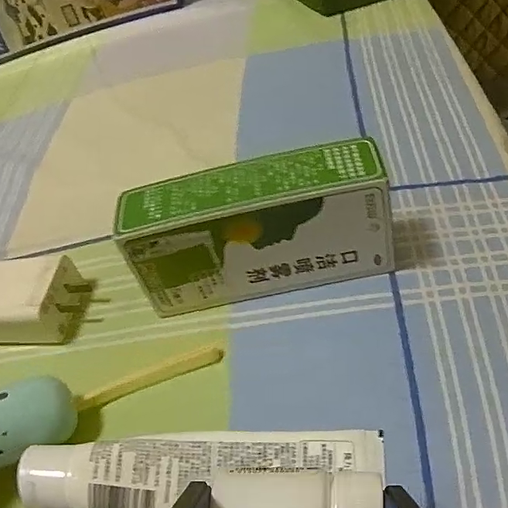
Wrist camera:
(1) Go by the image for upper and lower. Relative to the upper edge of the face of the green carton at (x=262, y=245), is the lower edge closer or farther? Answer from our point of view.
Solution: farther
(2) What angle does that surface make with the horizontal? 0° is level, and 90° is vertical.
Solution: 88 degrees
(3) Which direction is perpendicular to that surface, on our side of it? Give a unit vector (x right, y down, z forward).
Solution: x=0.06, y=0.71, z=-0.70
